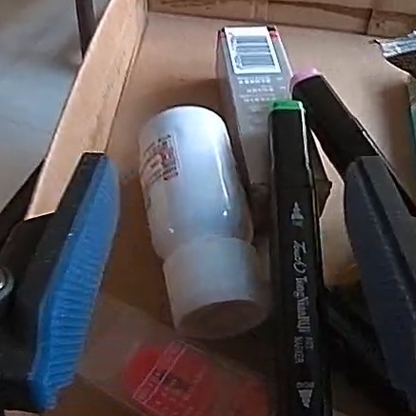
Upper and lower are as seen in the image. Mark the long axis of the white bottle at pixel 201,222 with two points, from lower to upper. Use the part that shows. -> 227,337 and 177,106
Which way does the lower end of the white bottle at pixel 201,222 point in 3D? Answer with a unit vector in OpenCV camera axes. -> x=0.19, y=0.85, z=-0.49
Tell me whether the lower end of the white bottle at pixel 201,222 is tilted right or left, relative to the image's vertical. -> Right
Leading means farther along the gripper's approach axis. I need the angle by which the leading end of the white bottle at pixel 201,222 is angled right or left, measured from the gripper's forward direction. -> 13° left
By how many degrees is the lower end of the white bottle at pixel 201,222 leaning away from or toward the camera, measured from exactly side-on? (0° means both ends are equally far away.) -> 29° toward
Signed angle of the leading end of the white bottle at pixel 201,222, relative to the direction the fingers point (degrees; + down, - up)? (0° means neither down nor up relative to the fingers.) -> -28
